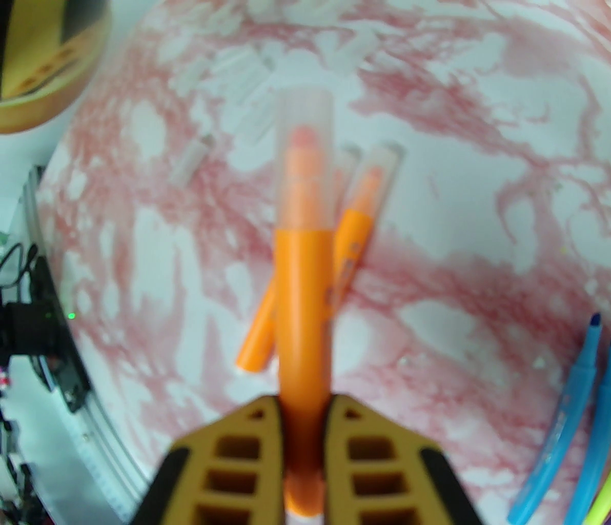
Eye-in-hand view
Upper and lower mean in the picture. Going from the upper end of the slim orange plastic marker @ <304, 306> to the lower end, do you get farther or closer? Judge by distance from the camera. Farther.
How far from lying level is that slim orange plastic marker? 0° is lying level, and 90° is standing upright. 9°.
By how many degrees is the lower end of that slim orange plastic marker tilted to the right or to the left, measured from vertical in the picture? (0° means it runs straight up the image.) 1° to the left.
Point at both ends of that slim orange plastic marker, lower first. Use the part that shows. <302, 516> and <307, 87>
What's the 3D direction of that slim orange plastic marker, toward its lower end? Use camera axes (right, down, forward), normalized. x=-0.01, y=1.00, z=0.07
